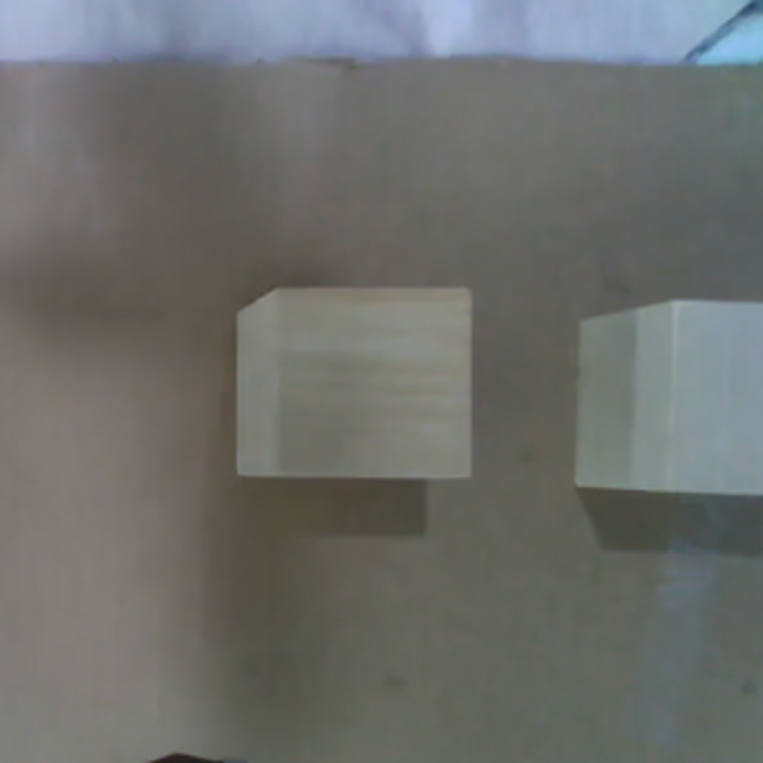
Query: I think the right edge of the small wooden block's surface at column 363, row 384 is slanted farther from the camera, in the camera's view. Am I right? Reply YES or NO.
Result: YES
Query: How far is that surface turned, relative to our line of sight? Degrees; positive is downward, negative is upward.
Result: -2
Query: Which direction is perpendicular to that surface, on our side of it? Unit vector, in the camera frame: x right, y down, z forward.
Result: (0.30, -0.04, -0.95)
